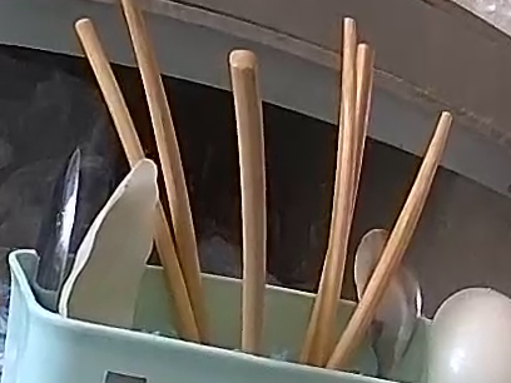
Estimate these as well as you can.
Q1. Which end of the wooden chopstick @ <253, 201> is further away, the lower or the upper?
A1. the lower end

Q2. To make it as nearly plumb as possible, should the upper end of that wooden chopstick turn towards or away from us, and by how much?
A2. turn it 25° away from us

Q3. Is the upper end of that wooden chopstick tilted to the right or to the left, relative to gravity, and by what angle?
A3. 16° to the left

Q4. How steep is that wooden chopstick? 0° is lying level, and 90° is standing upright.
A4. 61°

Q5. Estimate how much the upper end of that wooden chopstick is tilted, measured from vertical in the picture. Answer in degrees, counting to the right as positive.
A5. -2

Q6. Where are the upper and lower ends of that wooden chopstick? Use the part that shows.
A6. <242, 50> and <251, 353>

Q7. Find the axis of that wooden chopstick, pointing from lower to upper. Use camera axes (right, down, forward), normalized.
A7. x=0.02, y=-0.78, z=-0.63

